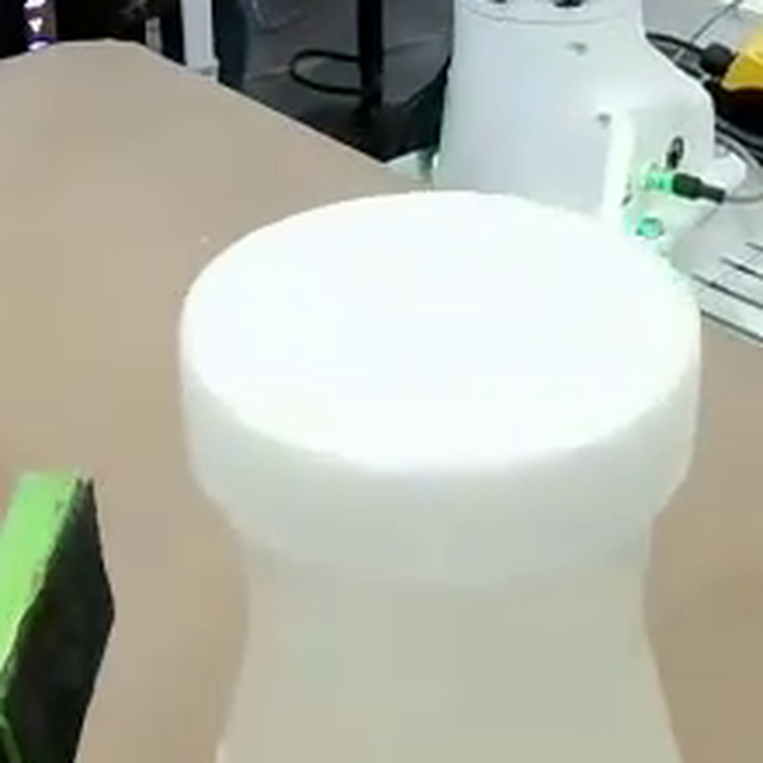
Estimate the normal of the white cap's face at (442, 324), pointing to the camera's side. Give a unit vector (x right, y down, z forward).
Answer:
x=-0.04, y=-0.81, z=-0.59
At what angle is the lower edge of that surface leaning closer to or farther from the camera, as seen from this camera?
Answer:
57° closer to the camera.
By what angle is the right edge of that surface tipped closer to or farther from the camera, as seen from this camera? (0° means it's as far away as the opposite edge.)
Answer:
2° closer to the camera.
